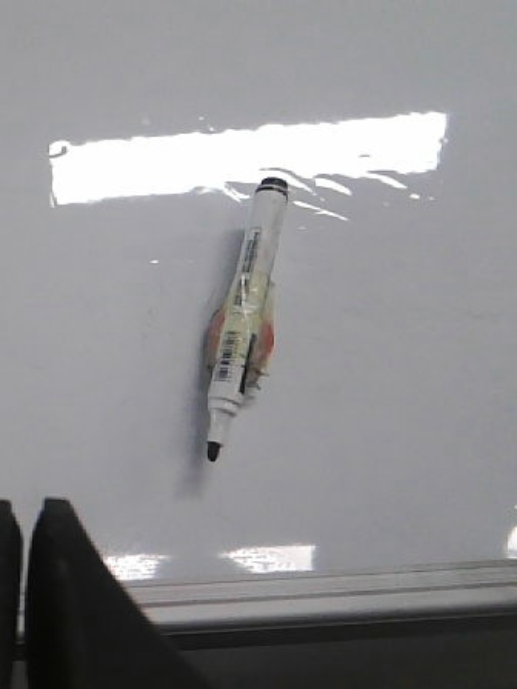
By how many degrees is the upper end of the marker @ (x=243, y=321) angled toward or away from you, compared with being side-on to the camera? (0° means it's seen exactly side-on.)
Away by 24°
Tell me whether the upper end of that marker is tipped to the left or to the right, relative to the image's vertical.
Right
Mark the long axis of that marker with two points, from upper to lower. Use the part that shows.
(x=275, y=177) and (x=213, y=461)
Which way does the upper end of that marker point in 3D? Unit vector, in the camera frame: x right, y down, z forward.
[0.18, -0.91, 0.37]
